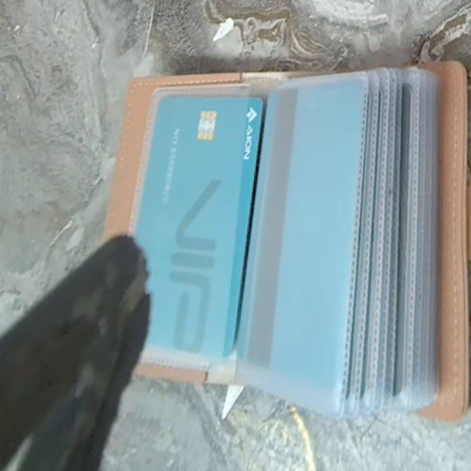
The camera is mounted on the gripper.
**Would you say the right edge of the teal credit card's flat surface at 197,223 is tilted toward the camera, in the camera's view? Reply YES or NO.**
YES

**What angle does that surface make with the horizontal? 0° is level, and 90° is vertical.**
4°.

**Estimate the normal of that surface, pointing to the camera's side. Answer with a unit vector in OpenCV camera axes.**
(-0.60, 0.01, -0.80)

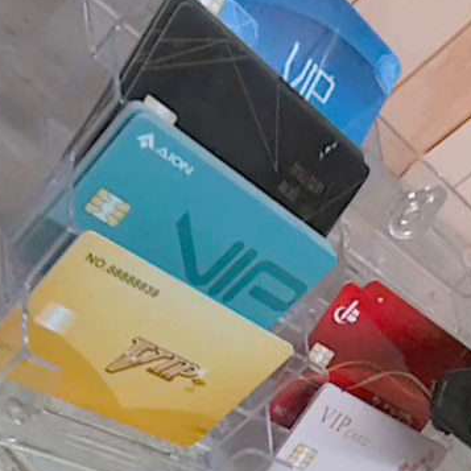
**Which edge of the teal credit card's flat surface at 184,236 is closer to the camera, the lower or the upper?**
Upper.

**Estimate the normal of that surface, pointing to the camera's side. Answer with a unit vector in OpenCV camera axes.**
(0.24, 0.52, -0.82)

